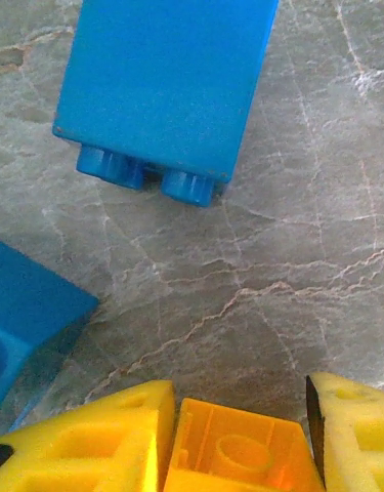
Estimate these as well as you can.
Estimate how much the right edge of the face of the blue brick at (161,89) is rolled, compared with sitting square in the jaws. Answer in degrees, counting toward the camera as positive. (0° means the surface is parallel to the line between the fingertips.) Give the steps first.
Normal (right, down, forward): x=-0.04, y=0.08, z=-1.00
Line between the fingertips: x=0.99, y=-0.02, z=-0.14
Result: -6

